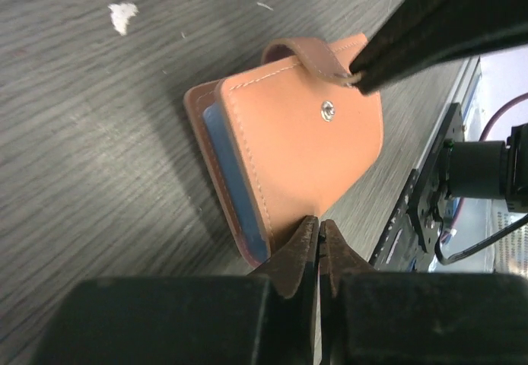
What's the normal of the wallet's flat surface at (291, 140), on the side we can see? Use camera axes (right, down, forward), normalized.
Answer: x=0.72, y=0.07, z=-0.69
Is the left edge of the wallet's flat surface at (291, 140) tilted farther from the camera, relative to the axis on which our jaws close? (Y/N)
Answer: N
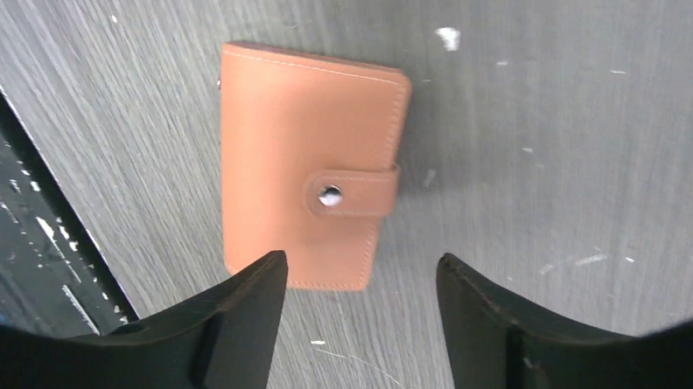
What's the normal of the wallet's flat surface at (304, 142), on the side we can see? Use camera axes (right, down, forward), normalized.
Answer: x=0.08, y=0.38, z=-0.92
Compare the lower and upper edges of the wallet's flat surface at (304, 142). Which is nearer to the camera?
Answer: Upper
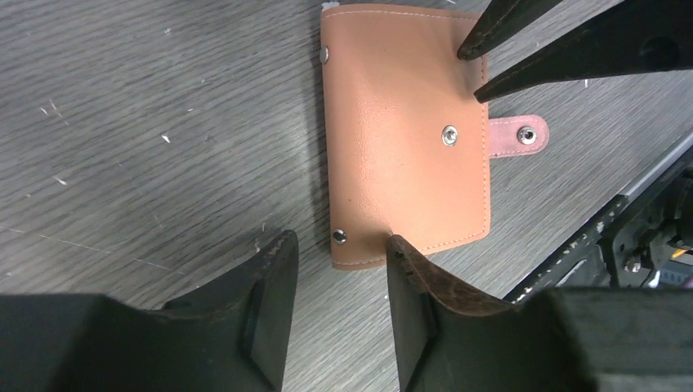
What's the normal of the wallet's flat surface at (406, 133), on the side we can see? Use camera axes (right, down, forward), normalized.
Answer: x=0.38, y=0.15, z=-0.91
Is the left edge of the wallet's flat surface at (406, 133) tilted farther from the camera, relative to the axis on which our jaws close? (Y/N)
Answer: N
